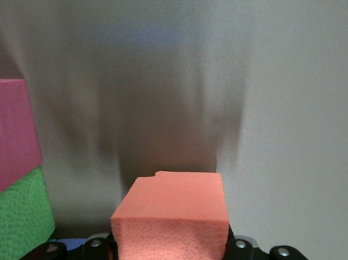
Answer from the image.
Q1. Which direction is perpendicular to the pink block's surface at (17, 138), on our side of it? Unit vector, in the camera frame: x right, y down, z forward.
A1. x=1.00, y=0.00, z=-0.03

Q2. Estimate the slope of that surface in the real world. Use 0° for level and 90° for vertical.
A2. 89°

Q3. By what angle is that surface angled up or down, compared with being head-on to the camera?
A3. 0°

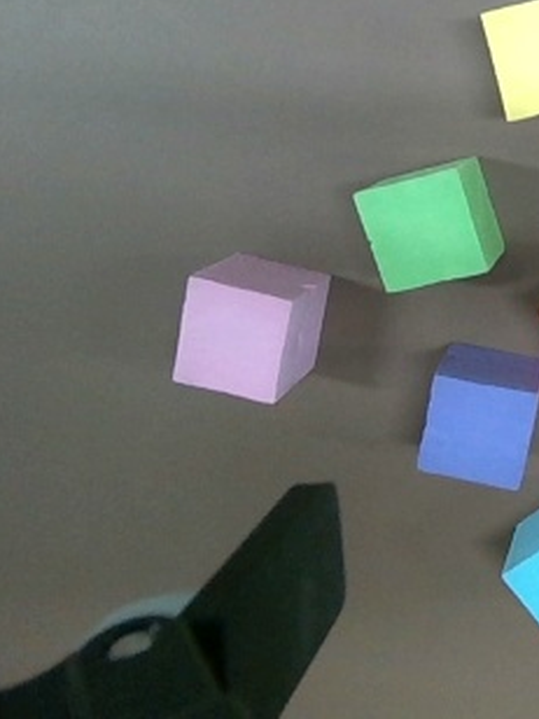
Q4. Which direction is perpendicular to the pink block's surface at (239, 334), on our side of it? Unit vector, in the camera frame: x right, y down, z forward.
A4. x=-0.38, y=0.29, z=-0.88

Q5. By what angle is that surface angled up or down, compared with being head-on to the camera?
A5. 17° down

